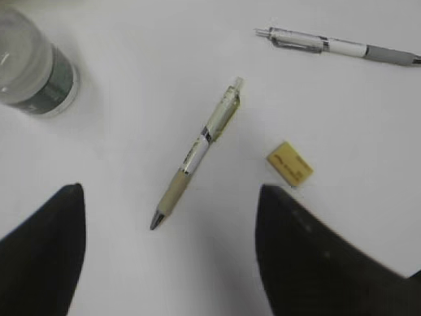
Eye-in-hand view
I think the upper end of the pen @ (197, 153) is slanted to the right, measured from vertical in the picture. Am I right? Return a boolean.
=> true
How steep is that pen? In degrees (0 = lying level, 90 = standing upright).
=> 1 deg
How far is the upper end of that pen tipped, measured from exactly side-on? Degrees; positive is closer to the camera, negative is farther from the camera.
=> -6
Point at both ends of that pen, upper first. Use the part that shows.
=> (243, 79) and (151, 229)
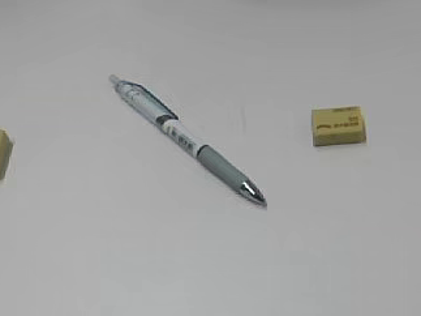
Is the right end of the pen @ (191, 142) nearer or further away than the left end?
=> nearer
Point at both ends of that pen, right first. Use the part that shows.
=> (265, 205) and (112, 74)
